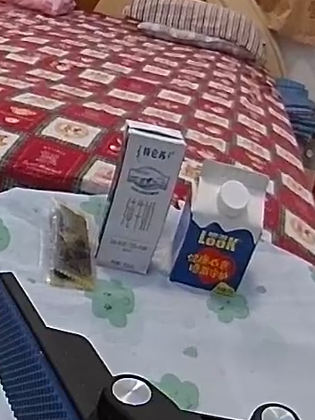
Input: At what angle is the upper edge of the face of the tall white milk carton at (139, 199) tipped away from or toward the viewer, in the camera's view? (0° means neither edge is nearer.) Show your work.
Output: Normal (right, down, forward): x=0.12, y=0.42, z=-0.90
Result: Toward the viewer by 24 degrees.
